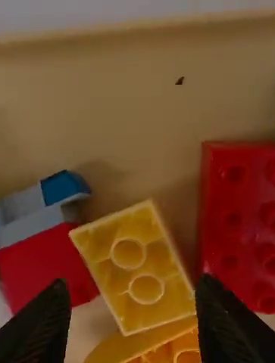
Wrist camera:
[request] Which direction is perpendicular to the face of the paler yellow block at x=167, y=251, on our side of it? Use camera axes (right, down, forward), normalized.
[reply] x=-0.02, y=0.16, z=-0.99
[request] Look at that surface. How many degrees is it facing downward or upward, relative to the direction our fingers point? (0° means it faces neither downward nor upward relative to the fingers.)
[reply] up by 16°
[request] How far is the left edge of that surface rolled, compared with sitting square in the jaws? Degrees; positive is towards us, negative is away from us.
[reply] -2
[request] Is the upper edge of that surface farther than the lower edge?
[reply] no
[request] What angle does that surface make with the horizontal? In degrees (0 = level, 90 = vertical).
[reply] 5°
